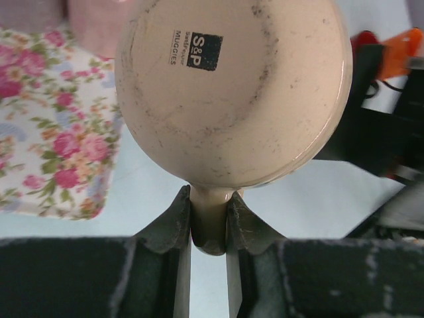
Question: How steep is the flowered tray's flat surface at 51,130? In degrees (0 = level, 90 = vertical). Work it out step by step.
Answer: Normal (right, down, forward): x=0.46, y=-0.02, z=-0.89
Up: x=0.45, y=-0.02, z=-0.89
Result: 0°

